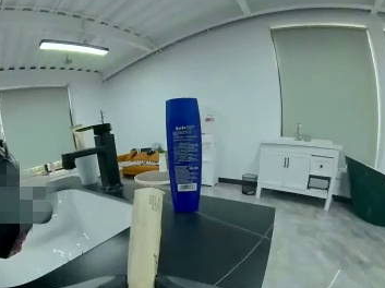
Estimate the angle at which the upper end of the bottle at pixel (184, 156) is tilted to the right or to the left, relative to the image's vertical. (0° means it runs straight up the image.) 3 degrees left
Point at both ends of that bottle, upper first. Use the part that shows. (180, 98) and (186, 212)
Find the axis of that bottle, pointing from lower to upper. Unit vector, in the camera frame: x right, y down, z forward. [-0.06, -1.00, 0.00]
